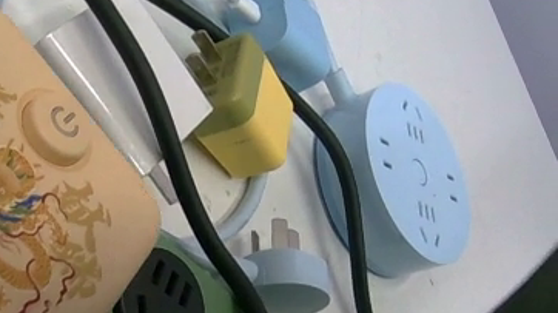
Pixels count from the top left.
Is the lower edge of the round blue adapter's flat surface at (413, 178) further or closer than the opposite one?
closer

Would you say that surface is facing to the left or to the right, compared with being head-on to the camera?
right

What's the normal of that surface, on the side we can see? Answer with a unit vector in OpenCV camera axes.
[0.77, -0.35, -0.54]

